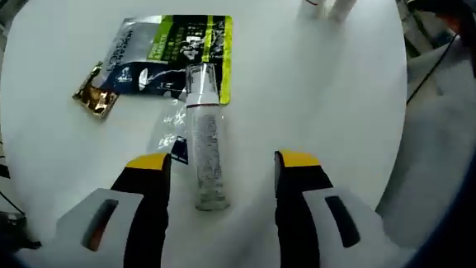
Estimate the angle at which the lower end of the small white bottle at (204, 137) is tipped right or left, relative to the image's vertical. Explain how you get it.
Ends: lower (210, 210); upper (200, 63)
Result: Right by 4°
